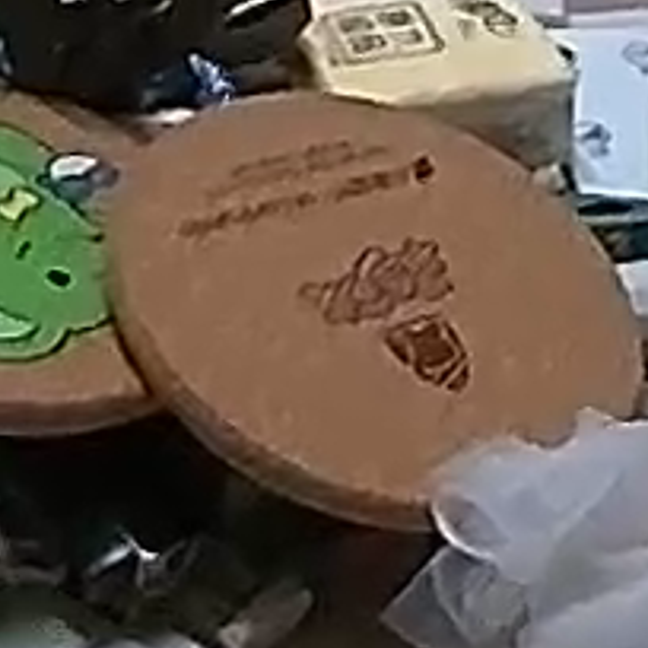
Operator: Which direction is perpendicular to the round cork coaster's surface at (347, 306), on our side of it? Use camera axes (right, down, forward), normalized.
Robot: x=0.24, y=-0.73, z=-0.65
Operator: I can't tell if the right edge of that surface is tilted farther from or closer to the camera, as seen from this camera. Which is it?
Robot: Farther.
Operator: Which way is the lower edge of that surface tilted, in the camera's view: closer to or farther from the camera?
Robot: Closer.
